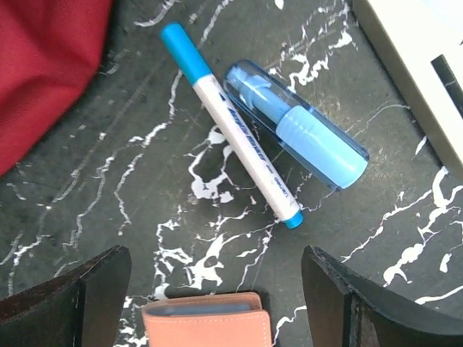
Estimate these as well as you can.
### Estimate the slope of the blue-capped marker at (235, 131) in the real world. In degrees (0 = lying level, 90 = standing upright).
1°

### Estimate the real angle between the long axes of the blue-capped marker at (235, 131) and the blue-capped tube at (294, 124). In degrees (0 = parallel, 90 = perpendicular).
18°

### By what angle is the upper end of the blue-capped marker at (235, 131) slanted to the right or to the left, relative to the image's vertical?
Left by 33°

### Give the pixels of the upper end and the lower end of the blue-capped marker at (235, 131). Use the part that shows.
(167, 26) and (296, 226)

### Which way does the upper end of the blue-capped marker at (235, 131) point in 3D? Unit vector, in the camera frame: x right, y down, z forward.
[-0.55, -0.83, -0.06]

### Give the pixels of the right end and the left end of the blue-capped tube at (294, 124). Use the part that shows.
(357, 179) and (230, 68)

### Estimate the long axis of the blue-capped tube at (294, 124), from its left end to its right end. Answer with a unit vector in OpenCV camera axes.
[0.74, 0.66, -0.10]

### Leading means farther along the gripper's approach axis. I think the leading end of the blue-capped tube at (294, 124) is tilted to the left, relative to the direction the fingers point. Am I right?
Yes

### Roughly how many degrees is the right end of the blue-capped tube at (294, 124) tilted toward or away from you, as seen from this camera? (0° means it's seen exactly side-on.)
Toward by 4°

